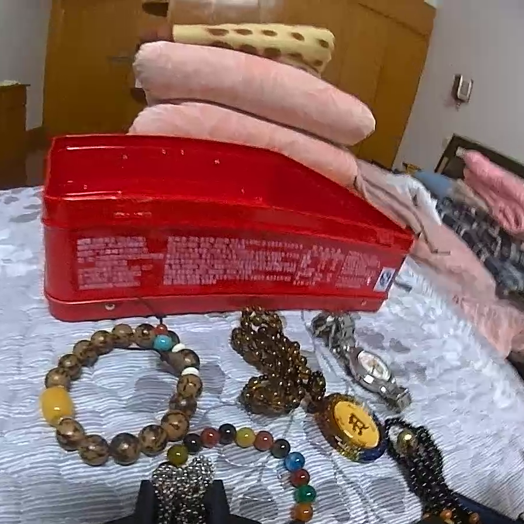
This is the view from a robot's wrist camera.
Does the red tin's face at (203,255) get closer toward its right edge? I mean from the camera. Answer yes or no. No
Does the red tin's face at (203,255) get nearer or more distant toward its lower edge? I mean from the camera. More distant
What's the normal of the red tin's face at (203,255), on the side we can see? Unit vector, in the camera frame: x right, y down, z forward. x=0.43, y=0.48, z=-0.76
